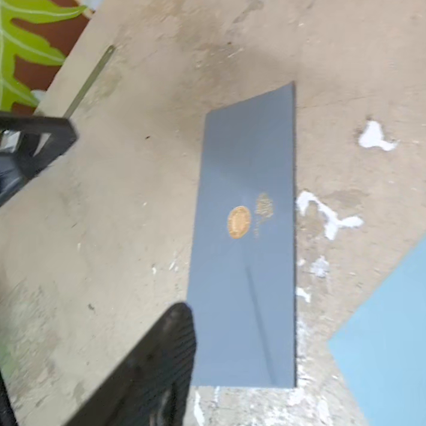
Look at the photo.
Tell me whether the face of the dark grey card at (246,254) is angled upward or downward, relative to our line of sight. up
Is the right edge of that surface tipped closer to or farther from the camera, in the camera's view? closer
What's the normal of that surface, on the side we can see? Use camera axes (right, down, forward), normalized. [-0.69, -0.20, -0.69]
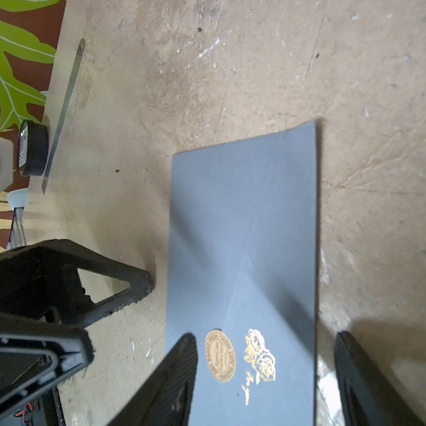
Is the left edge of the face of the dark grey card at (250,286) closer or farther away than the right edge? farther away
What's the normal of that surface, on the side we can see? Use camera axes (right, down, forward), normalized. [-0.74, -0.03, -0.67]
